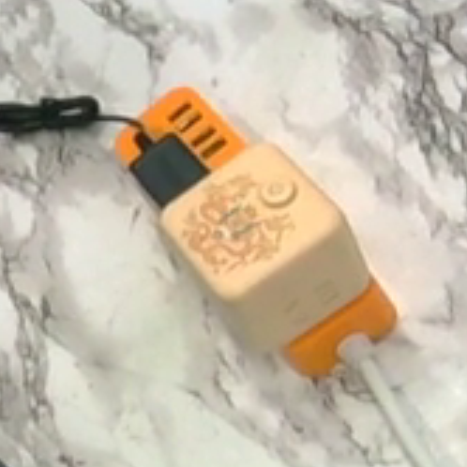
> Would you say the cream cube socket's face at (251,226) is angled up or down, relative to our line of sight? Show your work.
Normal (right, down, forward): [-0.27, -0.45, -0.85]
Result: up
